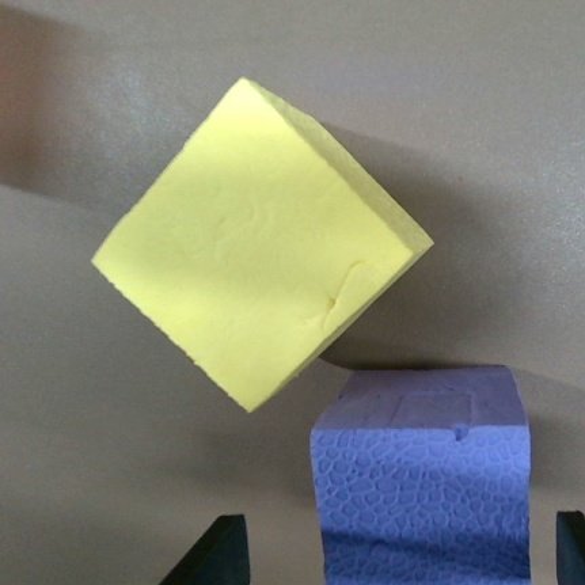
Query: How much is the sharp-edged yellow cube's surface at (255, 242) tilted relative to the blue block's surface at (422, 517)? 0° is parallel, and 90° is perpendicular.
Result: 1 degree.
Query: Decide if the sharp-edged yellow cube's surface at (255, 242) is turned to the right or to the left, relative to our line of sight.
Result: To the left.
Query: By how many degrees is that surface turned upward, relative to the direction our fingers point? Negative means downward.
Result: -4
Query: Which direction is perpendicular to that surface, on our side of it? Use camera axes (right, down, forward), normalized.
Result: [-0.33, 0.12, -0.94]
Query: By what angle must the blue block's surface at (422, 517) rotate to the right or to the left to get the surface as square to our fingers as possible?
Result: Turn it to the right by 4 degrees.
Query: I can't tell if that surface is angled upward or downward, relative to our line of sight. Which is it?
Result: Downward.
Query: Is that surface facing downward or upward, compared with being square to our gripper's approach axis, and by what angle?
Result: Downward by 3 degrees.
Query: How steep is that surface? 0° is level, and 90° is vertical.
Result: 1 degree.
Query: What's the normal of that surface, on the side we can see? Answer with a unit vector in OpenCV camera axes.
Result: [-0.32, 0.11, -0.94]
